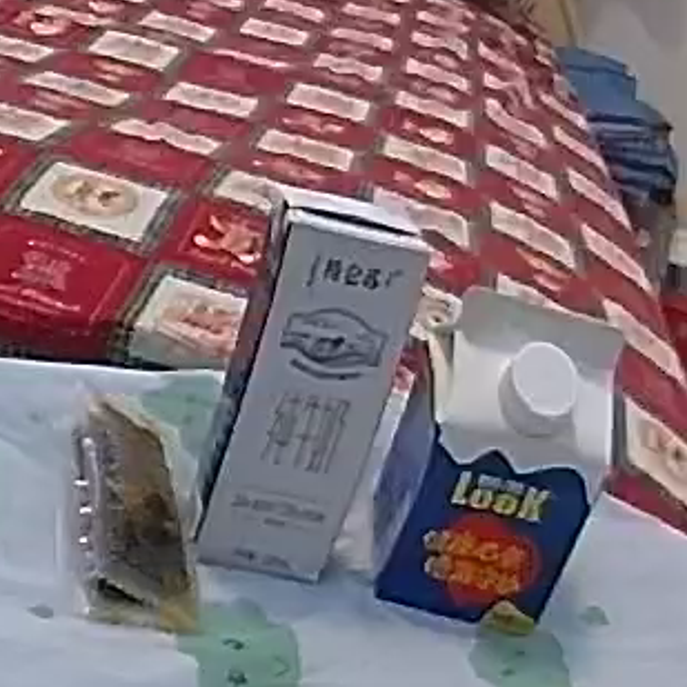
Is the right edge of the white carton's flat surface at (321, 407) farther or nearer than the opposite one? Farther.
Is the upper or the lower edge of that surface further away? Lower.
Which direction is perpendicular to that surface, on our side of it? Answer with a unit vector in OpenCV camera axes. x=0.19, y=0.42, z=-0.89
